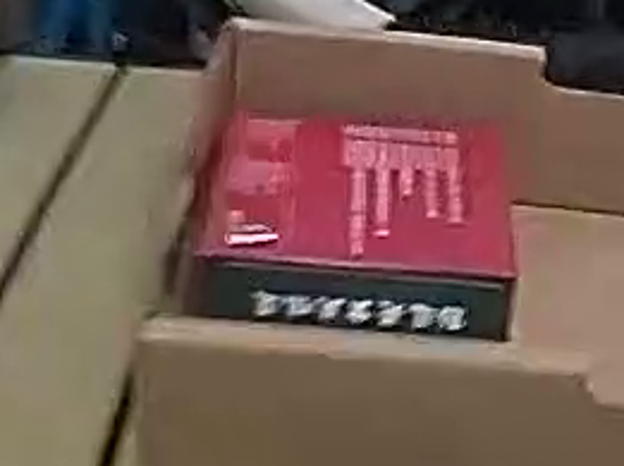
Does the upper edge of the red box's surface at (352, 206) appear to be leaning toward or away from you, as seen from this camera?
Away
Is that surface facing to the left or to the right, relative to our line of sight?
Right
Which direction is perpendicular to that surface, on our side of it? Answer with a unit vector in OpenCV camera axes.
(0.08, -0.84, -0.53)
